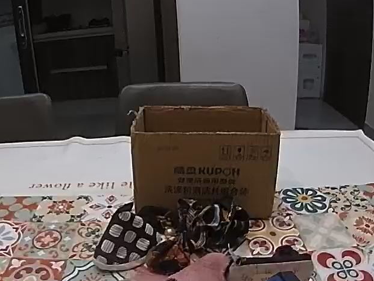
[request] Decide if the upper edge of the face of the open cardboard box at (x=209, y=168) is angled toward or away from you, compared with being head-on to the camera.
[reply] Toward.
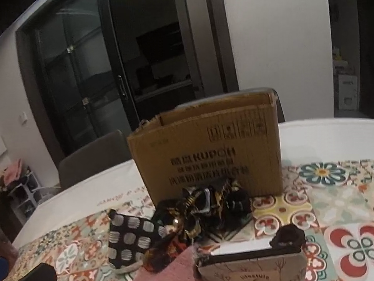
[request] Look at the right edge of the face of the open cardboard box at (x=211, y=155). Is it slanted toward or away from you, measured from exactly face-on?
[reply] Toward.
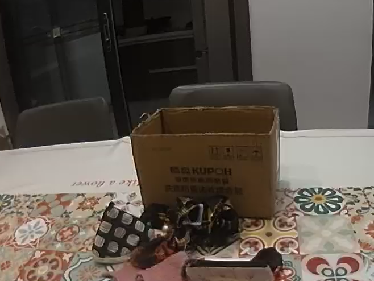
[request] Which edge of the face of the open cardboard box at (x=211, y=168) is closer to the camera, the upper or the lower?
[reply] Upper.
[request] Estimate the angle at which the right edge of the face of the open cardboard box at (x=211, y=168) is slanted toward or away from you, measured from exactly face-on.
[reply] 16 degrees toward.
